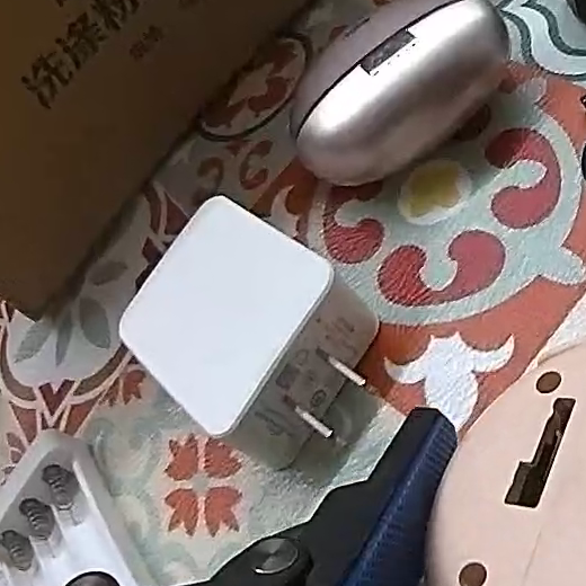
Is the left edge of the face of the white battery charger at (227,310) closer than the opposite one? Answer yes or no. no
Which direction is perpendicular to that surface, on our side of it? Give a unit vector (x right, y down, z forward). [-0.52, -0.47, -0.71]
